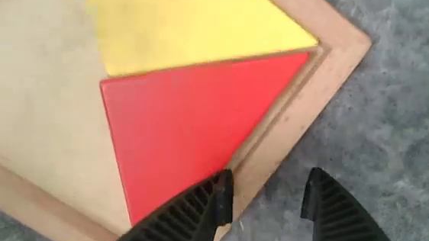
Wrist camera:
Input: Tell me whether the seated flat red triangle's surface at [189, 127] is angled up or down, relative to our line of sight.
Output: Down.
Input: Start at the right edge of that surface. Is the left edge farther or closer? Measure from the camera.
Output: Farther.
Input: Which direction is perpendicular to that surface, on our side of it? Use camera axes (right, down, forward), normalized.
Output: (-0.09, 0.22, -0.97)
